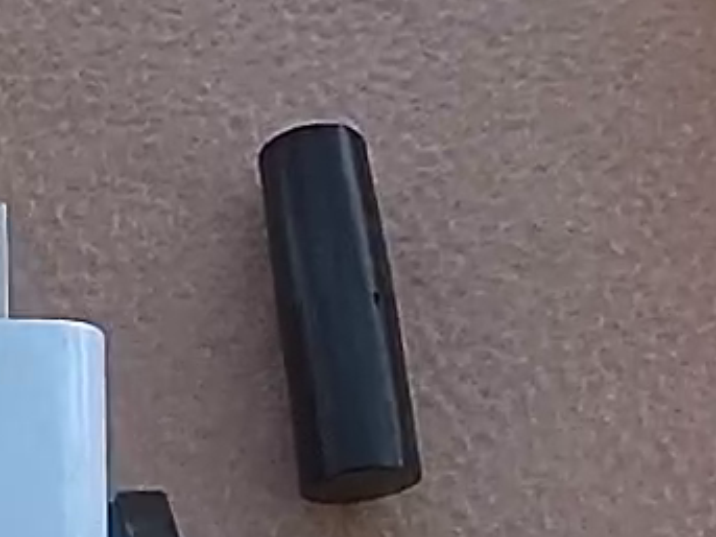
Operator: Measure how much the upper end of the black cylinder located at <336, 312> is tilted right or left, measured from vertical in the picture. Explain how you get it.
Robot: Ends: upper <304, 123>; lower <364, 502>
Result: Left by 9 degrees.
